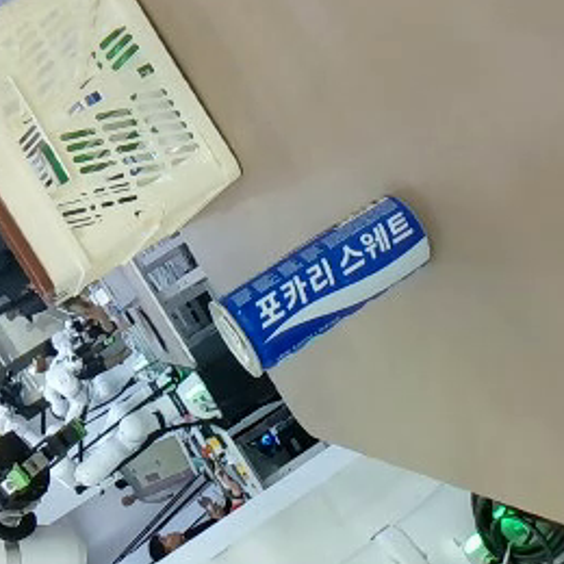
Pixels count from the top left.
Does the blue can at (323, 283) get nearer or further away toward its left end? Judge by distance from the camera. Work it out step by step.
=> Ends: left (229, 346); right (418, 220)
Axis, right to left (right, down, forward): [-0.81, 0.53, -0.26]
Result: Nearer
